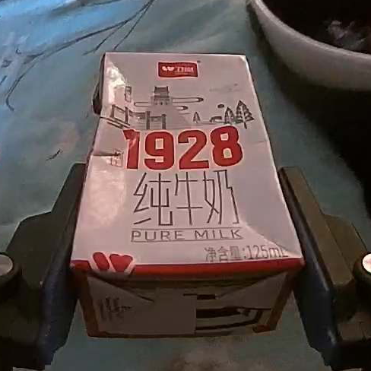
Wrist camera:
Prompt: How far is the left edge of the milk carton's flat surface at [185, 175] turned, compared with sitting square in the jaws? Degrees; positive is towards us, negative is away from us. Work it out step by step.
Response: Normal (right, down, forward): x=0.02, y=-0.67, z=-0.75
Line between the fingertips: x=1.00, y=0.00, z=0.01
Result: 0

